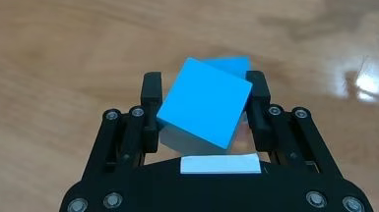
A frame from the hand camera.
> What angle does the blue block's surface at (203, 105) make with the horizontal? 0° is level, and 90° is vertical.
7 deg
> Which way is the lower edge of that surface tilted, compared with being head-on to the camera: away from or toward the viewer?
toward the viewer
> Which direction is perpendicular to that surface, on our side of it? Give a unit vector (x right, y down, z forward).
(0.03, -0.38, -0.93)
